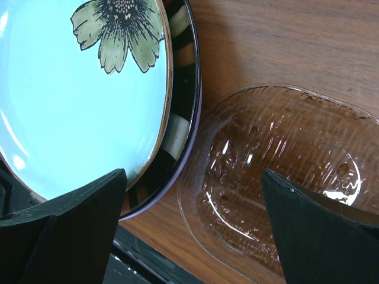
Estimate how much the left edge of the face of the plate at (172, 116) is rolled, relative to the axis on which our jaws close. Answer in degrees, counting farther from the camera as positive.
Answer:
18
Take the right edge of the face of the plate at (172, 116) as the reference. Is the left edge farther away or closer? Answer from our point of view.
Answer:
farther away
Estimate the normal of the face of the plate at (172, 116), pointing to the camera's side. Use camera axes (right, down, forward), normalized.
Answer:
[-0.32, 0.17, -0.93]
